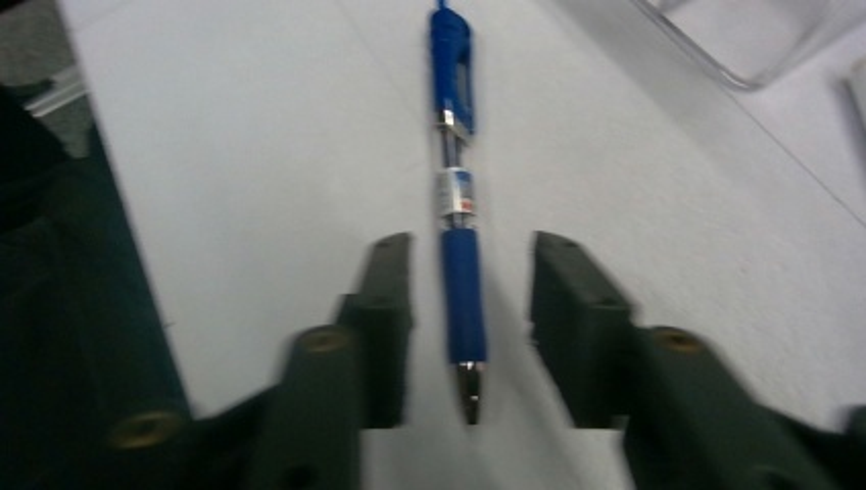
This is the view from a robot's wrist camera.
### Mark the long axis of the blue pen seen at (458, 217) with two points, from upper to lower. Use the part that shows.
(446, 0) and (469, 423)

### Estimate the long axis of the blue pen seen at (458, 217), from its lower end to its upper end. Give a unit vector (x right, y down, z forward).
(-0.03, -0.94, 0.33)

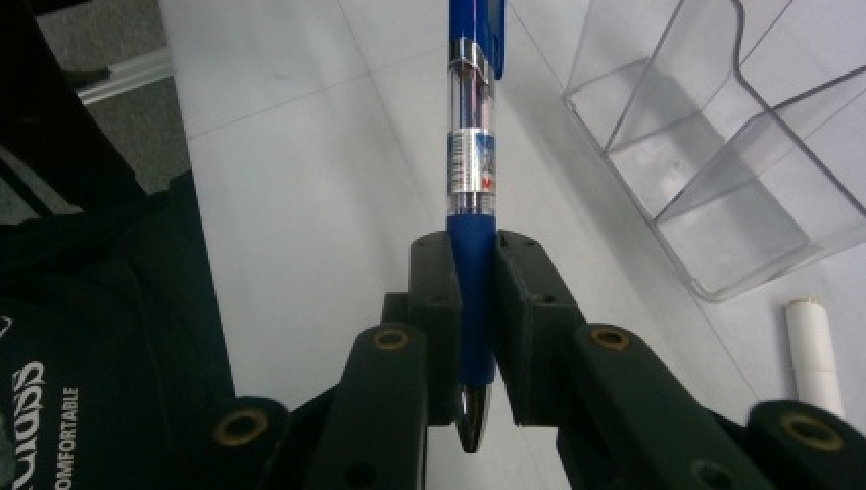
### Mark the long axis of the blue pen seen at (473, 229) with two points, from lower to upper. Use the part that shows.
(474, 452) and (471, 0)

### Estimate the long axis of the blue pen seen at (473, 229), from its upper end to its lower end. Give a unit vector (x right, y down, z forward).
(0.01, 1.00, 0.04)

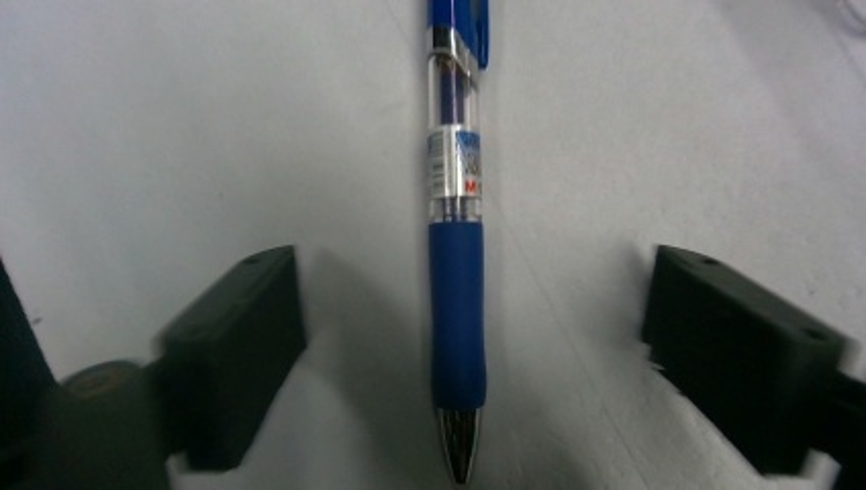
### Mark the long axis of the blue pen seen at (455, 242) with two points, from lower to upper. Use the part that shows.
(457, 482) and (453, 0)

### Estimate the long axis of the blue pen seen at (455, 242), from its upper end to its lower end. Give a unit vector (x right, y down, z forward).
(0.01, 1.00, -0.08)

